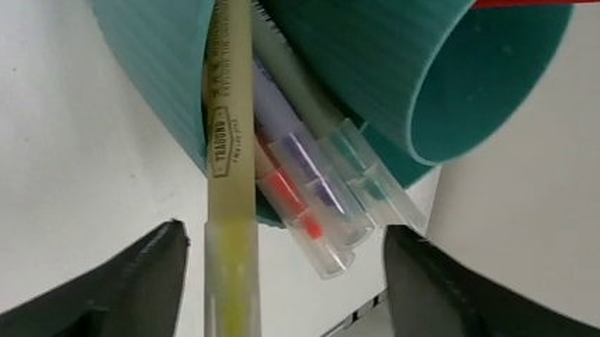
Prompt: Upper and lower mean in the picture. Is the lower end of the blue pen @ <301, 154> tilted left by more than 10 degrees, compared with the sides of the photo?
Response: no

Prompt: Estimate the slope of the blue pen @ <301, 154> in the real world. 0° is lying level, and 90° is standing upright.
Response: 53 degrees

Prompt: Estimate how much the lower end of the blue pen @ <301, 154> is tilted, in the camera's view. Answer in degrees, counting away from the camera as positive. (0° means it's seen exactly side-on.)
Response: 1

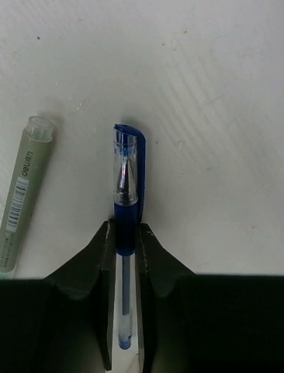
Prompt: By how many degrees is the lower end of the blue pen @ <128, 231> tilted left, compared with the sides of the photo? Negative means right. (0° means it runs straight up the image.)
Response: 2

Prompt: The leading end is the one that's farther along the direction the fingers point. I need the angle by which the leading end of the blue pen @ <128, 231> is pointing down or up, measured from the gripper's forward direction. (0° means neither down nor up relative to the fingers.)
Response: up by 73 degrees

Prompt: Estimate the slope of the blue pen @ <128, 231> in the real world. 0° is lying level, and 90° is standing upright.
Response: 0 degrees

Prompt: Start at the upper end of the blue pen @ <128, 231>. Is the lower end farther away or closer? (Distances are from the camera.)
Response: farther away

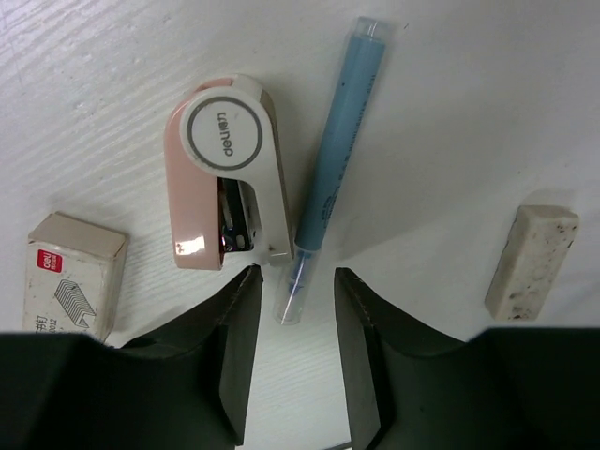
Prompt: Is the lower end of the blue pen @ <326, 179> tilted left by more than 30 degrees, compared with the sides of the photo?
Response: no

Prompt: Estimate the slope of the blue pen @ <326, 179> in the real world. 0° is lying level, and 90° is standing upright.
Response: 2 degrees

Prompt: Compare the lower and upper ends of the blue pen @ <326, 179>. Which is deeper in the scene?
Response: the lower end

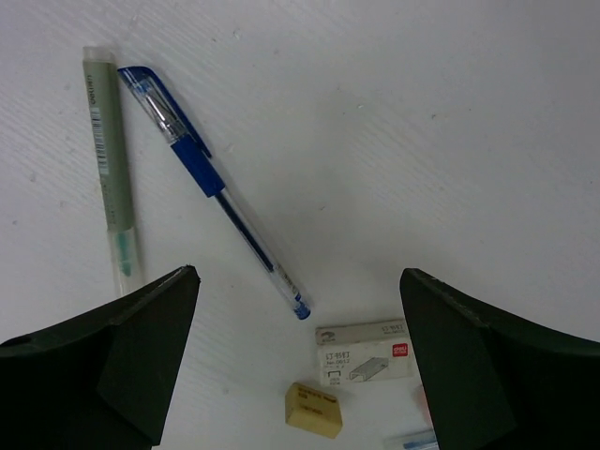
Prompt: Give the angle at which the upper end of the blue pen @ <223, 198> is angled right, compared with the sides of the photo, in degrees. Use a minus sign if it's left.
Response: -35

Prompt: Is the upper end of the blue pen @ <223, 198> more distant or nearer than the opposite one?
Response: nearer

